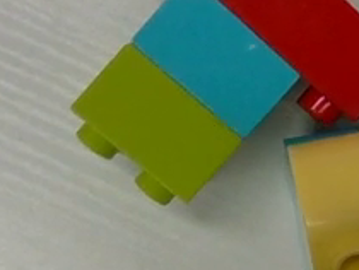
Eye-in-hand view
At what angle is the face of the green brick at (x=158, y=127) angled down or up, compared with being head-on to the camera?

down by 3°

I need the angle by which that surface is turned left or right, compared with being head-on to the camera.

left by 8°

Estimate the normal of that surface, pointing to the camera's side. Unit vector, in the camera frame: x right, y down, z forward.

x=-0.12, y=0.06, z=-0.99

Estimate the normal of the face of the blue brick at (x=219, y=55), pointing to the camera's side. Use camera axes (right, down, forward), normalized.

x=-0.11, y=0.04, z=-0.99

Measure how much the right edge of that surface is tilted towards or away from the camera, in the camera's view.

towards the camera by 3°

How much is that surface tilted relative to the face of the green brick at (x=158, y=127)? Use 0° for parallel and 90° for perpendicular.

2°

